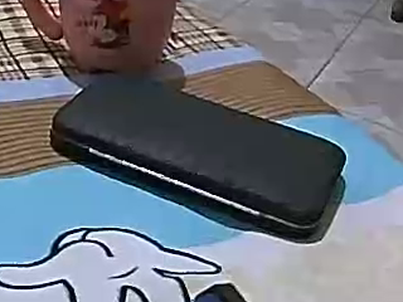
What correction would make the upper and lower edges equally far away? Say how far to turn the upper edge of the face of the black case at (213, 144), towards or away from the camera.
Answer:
turn it 58 degrees towards the camera
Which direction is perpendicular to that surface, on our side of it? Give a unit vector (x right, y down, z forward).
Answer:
x=0.17, y=-0.83, z=-0.53
